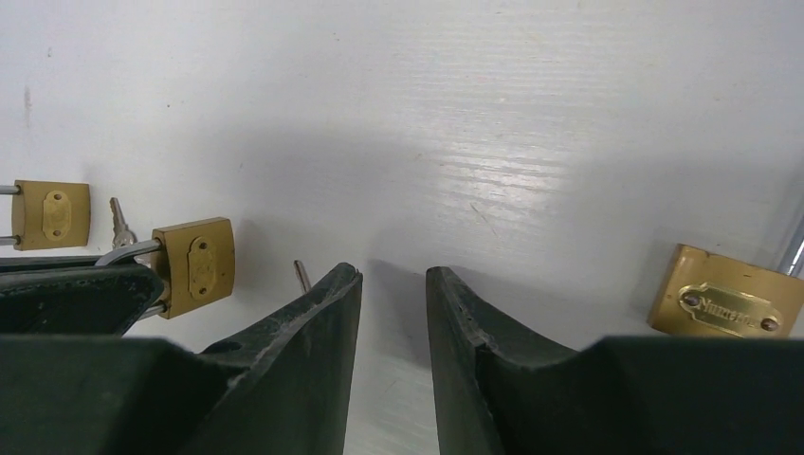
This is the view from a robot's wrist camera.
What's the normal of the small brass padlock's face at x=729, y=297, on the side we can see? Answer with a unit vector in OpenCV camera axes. [-0.44, -0.03, -0.90]
